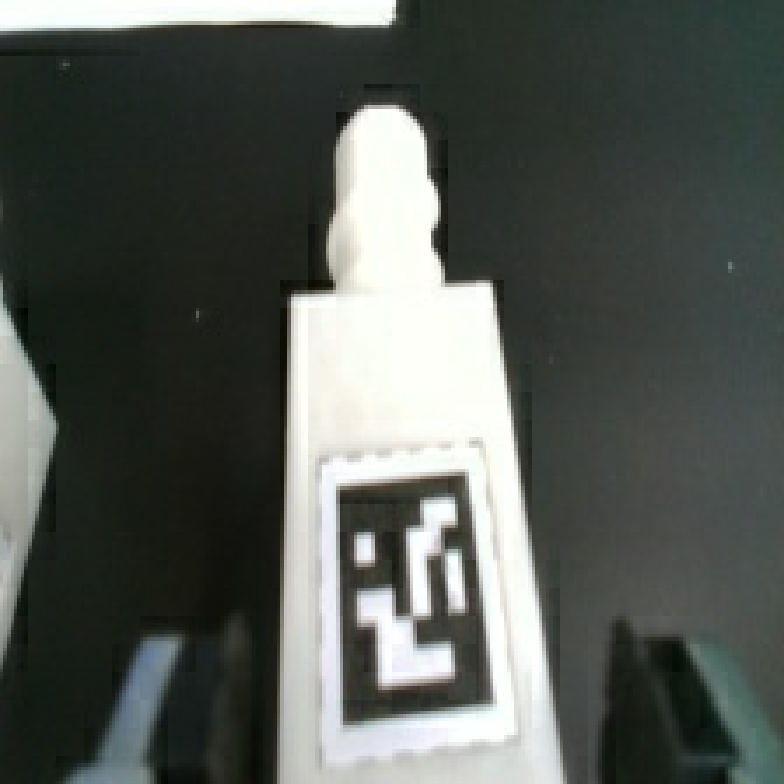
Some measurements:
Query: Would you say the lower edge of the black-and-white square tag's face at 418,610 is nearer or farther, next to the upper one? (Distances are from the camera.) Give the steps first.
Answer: Normal (right, down, forward): (0.01, -0.60, -0.80)
Result: nearer
